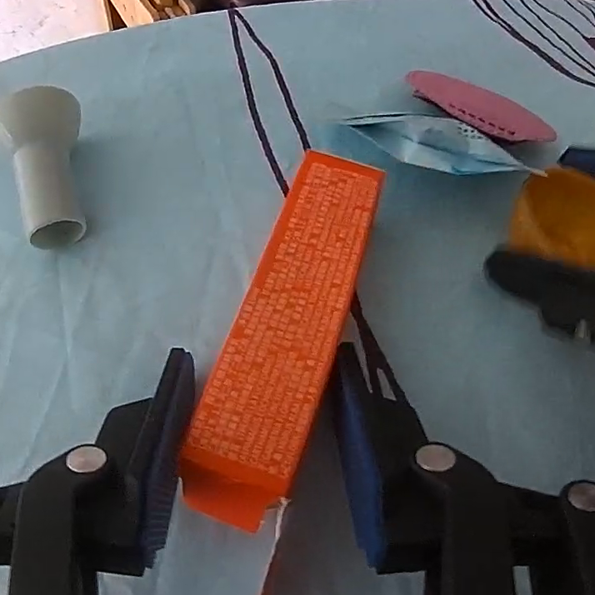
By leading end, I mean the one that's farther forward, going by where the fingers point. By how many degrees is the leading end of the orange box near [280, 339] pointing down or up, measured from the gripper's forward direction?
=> 38° up.
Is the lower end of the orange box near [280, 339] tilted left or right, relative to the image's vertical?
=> Left.
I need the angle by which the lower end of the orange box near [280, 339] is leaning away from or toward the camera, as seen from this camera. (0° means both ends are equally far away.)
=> 29° toward.
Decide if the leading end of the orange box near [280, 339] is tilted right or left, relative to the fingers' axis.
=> Right.
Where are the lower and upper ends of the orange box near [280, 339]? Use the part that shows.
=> [214, 518] and [342, 157]
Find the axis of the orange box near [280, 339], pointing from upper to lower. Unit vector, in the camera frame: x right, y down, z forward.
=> [-0.28, 0.82, -0.49]
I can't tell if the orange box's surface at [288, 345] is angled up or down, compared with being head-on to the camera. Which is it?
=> Up.
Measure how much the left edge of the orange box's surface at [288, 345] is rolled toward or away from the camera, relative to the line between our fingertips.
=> 3° away.
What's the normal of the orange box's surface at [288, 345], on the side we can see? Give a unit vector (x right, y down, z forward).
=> [0.03, -0.51, -0.86]
